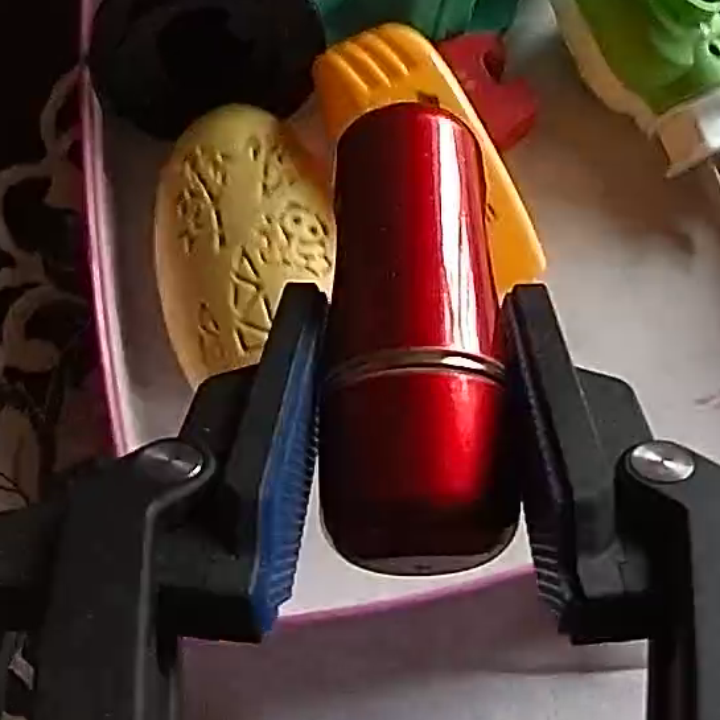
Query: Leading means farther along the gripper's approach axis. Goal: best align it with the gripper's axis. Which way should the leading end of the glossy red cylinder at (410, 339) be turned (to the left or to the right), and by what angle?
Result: Turn it 1° to the right
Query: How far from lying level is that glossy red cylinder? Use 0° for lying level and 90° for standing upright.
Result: 2°
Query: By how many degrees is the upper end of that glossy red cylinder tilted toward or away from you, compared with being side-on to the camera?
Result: 26° away from me
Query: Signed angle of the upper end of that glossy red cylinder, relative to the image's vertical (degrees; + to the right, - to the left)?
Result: -1
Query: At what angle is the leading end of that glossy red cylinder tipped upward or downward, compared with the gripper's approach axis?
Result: 34° upward
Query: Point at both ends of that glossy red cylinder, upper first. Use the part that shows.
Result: (408, 100) and (413, 577)
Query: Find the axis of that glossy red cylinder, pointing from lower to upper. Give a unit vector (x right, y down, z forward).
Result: (0.02, -0.93, 0.38)
